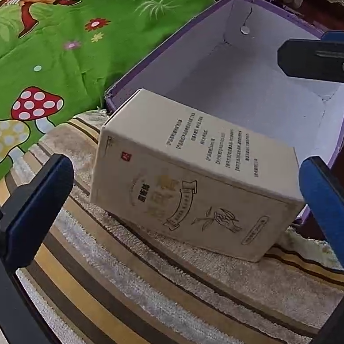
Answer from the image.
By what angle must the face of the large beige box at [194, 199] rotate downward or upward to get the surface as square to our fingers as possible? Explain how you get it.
Normal (right, down, forward): x=-0.22, y=0.58, z=-0.79
Fingers: x=0.03, y=-0.58, z=0.82
Result: turn it 1 degree up
